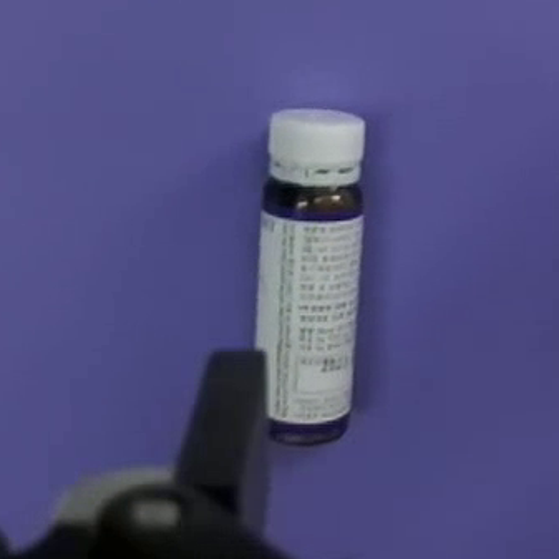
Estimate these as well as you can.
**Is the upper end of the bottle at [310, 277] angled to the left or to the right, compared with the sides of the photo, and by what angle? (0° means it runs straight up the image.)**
To the right by 2 deg

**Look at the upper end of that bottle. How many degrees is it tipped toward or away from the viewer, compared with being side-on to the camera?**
Toward the viewer by 19 deg

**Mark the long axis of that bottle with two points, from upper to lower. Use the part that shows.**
[315, 110] and [305, 444]

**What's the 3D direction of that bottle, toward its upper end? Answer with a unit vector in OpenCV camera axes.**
[0.02, -0.95, -0.32]

